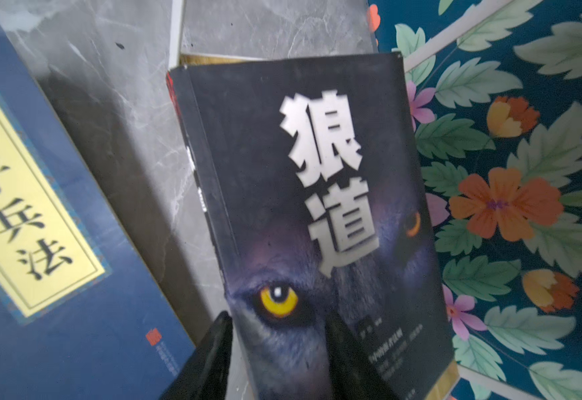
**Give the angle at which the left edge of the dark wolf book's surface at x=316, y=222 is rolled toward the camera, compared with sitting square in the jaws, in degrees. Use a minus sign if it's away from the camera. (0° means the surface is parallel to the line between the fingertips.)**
24

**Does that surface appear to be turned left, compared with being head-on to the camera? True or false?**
false

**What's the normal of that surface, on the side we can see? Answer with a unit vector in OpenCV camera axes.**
x=0.48, y=-0.04, z=-0.88

